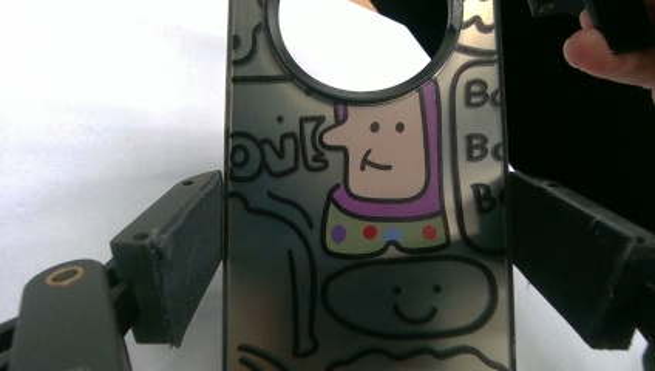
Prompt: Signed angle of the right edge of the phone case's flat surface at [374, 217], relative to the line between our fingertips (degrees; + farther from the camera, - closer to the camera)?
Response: -2

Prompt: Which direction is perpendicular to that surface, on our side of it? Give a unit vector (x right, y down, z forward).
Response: (-0.03, -0.04, -1.00)

